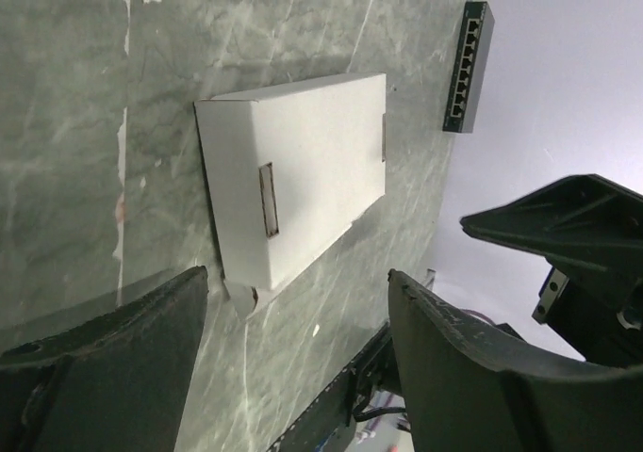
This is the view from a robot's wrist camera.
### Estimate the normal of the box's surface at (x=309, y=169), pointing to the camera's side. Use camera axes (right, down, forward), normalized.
x=0.87, y=0.16, z=-0.47

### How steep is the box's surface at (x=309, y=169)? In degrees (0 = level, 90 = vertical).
5°

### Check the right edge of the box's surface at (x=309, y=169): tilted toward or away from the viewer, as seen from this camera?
Away

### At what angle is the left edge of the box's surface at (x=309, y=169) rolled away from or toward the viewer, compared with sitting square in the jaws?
60° toward

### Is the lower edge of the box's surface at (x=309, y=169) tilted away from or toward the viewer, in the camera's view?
Away

